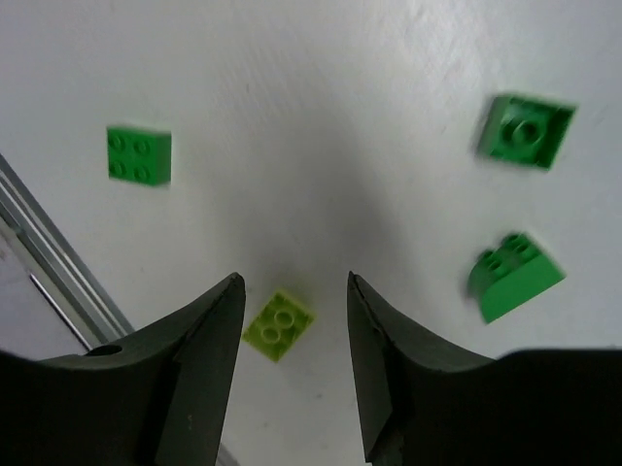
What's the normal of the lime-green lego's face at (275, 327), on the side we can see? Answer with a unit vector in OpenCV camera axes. x=-0.11, y=0.29, z=-0.95
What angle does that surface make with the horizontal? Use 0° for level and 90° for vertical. 5 degrees
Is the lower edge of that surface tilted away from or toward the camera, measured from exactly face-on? Away from the camera
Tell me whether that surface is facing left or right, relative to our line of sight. Left
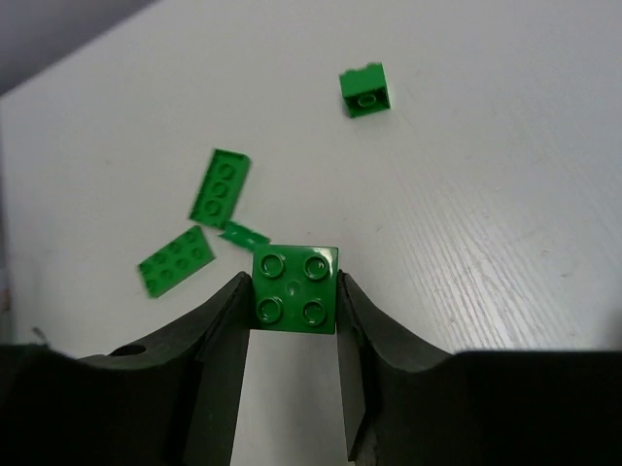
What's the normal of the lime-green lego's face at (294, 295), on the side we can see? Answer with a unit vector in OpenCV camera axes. x=-0.08, y=-0.09, z=-0.99
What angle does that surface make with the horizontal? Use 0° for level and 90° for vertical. 15 degrees
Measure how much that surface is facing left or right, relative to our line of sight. Left by 7 degrees
